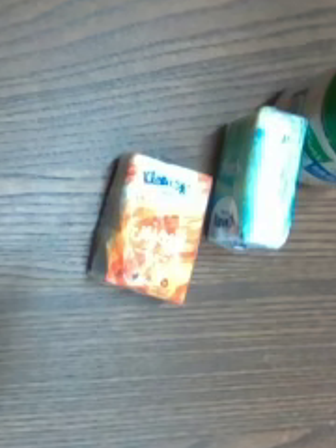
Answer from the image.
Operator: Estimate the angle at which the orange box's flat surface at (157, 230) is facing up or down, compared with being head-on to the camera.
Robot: 0°
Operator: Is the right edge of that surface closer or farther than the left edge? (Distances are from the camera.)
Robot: Farther
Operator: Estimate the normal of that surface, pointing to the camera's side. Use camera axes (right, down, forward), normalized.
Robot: [0.40, -0.02, -0.92]
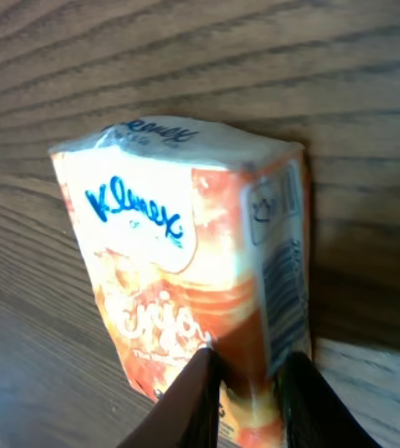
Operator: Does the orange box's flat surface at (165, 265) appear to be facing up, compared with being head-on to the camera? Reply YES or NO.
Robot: NO
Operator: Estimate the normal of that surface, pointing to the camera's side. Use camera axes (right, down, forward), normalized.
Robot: [-0.65, 0.37, -0.66]
